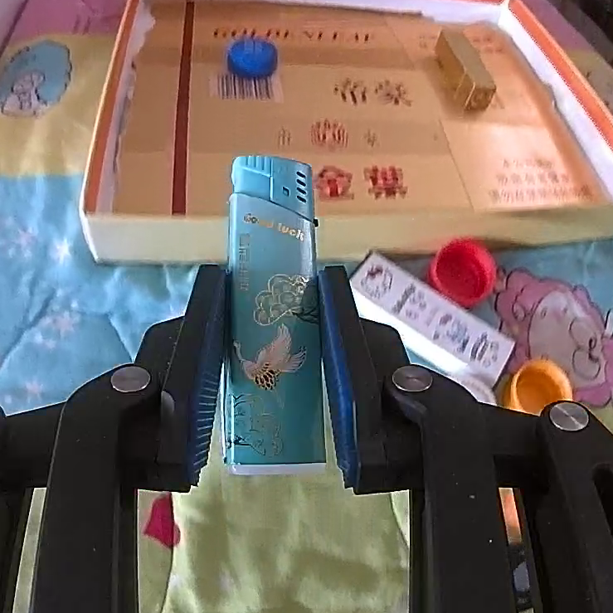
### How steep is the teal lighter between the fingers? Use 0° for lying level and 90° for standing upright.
14 degrees

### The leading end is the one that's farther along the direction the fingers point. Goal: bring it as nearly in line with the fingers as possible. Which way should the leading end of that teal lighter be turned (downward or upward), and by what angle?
turn it down by 44 degrees

